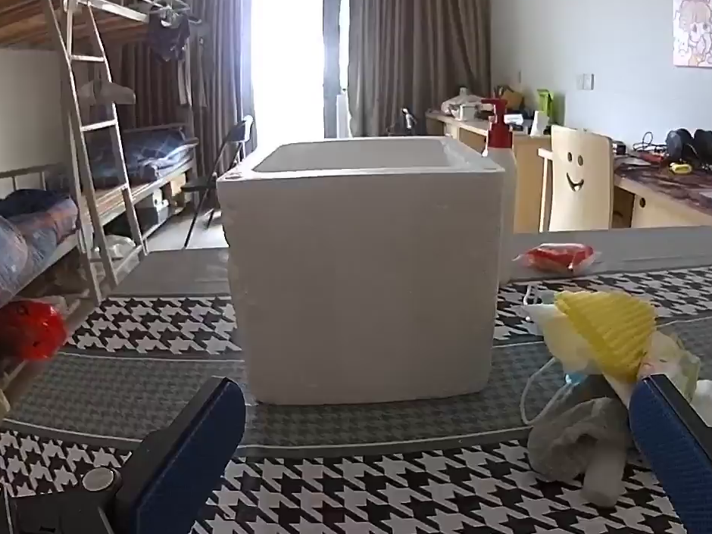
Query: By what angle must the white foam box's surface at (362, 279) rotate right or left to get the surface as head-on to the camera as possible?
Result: Turn it 1 degree left
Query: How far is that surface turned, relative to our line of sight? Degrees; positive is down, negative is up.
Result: 24
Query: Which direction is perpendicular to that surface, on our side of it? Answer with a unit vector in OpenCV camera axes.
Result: (0.01, 0.38, -0.92)
